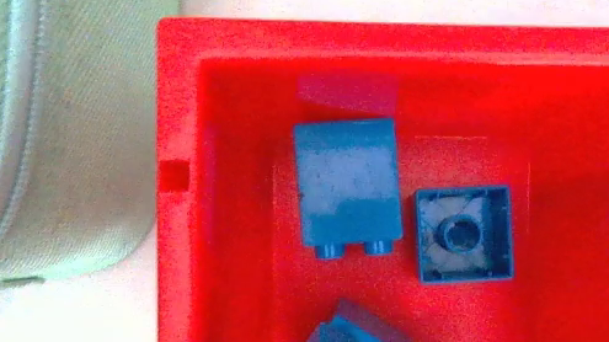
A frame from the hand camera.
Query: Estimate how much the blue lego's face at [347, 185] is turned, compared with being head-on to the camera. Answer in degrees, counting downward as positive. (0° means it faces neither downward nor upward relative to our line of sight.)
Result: -4
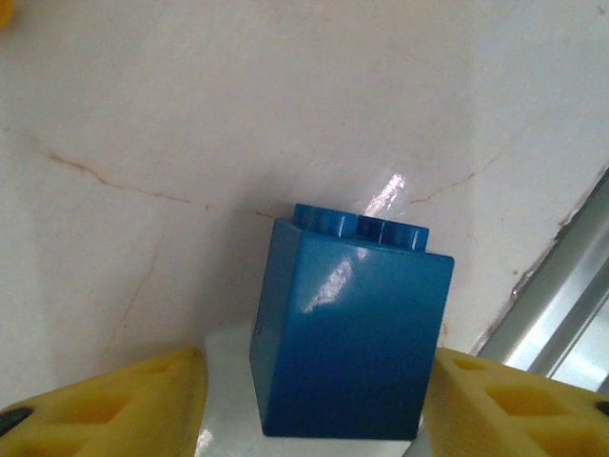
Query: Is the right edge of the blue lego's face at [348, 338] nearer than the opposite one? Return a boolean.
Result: False
